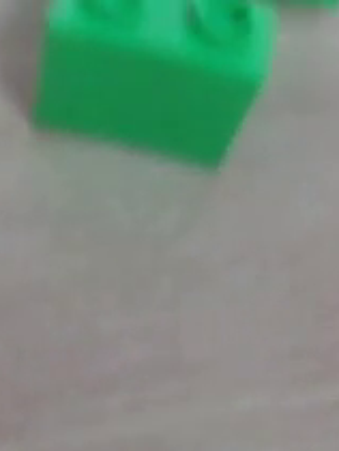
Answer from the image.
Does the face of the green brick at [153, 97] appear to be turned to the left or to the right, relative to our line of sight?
to the left
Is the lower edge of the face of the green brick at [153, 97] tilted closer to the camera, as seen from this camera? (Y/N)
N
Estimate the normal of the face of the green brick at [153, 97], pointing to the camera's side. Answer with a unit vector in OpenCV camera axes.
(-0.16, 0.86, -0.48)
